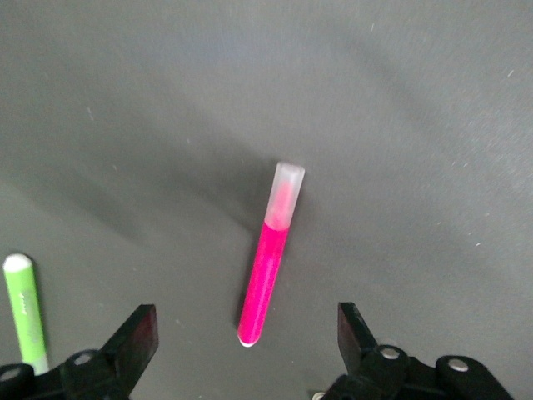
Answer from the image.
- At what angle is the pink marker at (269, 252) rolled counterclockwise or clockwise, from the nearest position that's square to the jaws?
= 14 degrees CW
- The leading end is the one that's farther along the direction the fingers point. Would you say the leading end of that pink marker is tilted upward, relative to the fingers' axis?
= no
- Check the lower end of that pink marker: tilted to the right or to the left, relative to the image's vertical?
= left
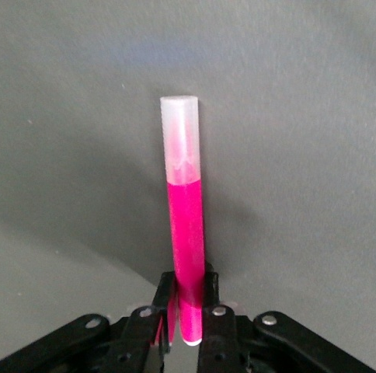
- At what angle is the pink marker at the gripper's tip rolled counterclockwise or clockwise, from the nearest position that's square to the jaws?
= 0 degrees
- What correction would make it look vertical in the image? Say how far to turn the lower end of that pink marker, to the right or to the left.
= turn it 2 degrees left
